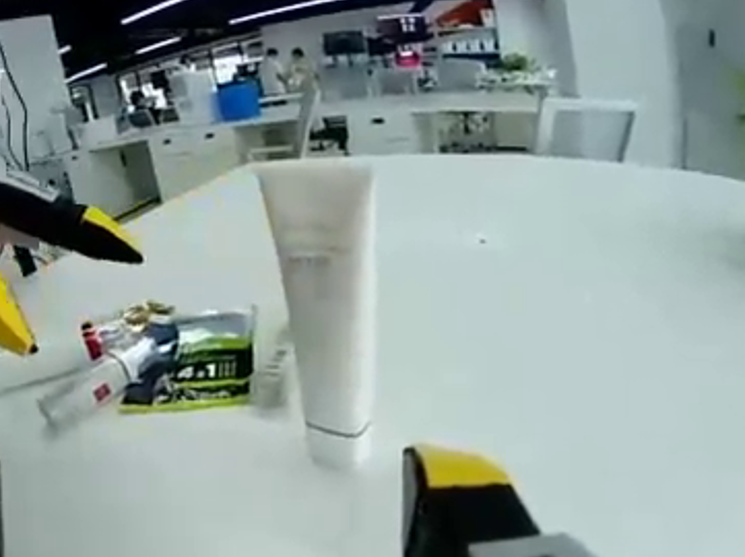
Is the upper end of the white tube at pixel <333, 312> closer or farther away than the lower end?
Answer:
closer
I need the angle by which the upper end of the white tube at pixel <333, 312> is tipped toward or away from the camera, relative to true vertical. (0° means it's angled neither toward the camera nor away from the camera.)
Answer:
4° away
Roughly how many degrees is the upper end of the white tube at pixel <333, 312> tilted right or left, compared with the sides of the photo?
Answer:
5° left
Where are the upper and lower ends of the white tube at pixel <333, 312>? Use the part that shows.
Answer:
<312, 156> and <342, 468>
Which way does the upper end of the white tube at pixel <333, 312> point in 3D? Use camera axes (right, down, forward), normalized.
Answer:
(-0.07, -0.92, -0.38)
